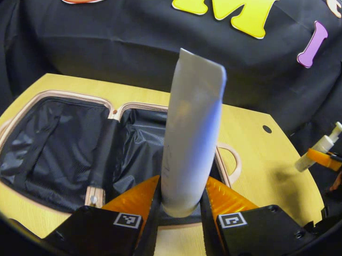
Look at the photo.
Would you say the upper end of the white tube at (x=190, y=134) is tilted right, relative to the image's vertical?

Yes.

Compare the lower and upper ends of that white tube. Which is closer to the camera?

Upper.

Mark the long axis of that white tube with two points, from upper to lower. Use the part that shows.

(x=203, y=50) and (x=174, y=217)

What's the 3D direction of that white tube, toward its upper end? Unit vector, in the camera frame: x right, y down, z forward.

[0.09, -0.91, -0.40]

